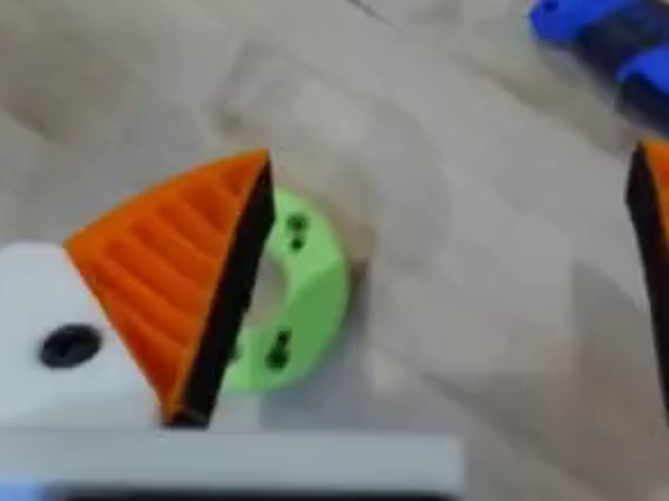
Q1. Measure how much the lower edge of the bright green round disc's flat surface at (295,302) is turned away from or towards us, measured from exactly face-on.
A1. Towards by 3°

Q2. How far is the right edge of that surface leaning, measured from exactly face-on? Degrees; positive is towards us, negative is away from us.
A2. 4

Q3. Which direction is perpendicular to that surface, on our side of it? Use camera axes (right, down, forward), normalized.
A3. x=-0.02, y=-0.11, z=-0.99

